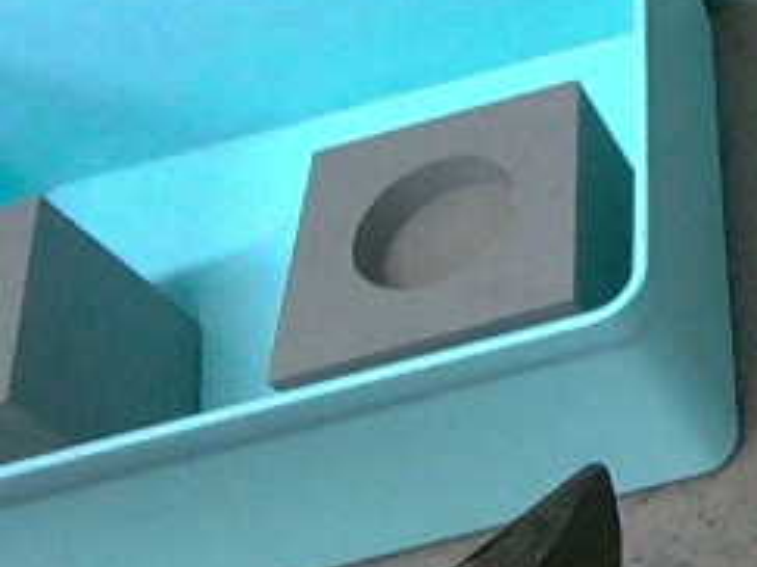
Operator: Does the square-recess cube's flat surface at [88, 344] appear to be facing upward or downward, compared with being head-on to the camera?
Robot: Up.
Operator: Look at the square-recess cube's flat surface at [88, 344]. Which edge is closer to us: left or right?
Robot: Left.
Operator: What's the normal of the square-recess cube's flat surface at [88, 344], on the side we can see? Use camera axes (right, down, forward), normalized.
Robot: x=0.85, y=-0.41, z=-0.32
